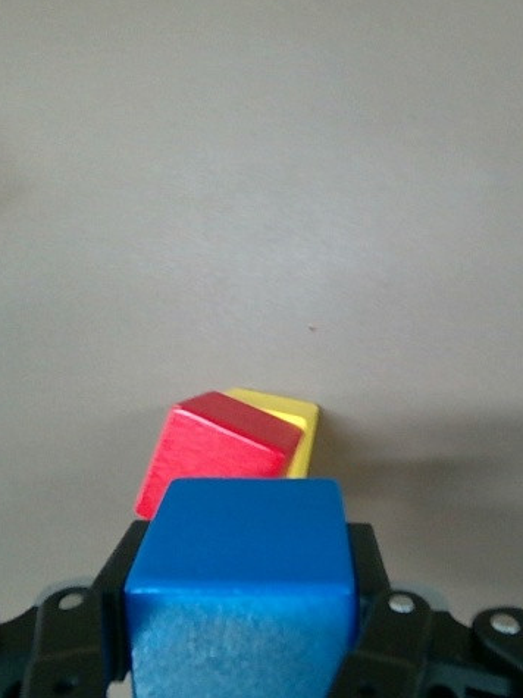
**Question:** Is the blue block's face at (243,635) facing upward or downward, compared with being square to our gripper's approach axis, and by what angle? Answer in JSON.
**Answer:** {"direction": "down", "degrees": 5}

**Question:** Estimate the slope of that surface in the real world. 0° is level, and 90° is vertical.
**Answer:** 17°.

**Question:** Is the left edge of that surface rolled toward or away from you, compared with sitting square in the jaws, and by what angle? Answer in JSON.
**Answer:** {"direction": "toward", "degrees": 3}

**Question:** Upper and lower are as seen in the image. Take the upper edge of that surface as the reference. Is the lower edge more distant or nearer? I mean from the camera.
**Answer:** More distant.

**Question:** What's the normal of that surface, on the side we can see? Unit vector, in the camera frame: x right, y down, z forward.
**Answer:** (0.02, 0.20, -0.98)

